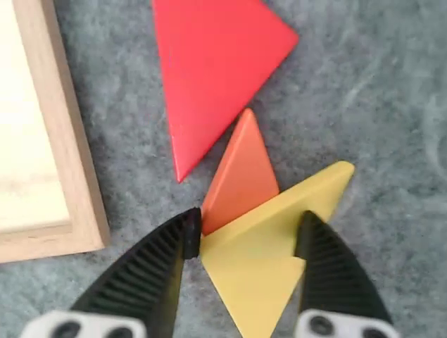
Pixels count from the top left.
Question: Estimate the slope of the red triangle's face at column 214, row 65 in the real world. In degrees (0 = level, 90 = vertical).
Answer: 3°

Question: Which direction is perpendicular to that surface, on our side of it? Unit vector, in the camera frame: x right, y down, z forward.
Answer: [0.01, 0.22, -0.98]

